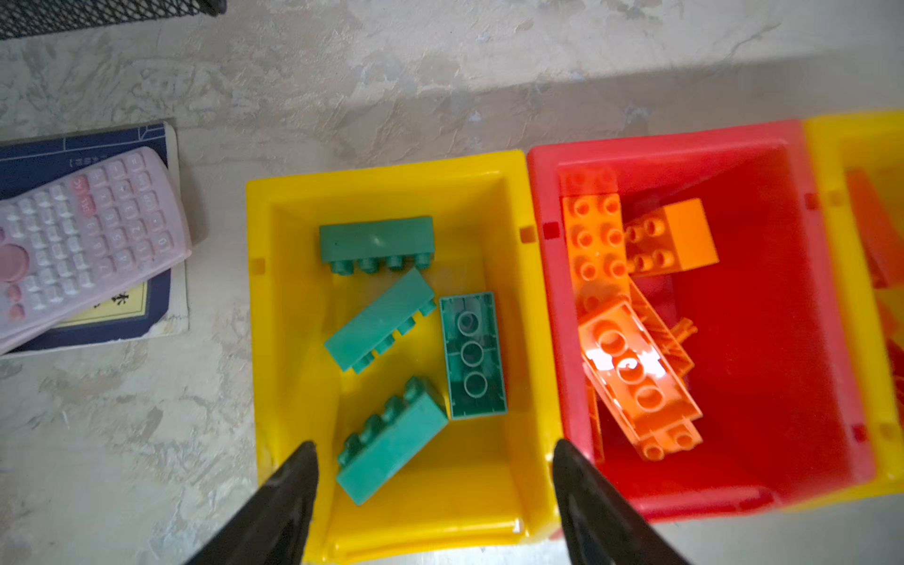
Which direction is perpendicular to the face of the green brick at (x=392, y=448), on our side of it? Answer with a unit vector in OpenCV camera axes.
x=0.06, y=-0.05, z=-1.00
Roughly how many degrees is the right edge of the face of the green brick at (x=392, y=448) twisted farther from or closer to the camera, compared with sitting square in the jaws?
0 degrees
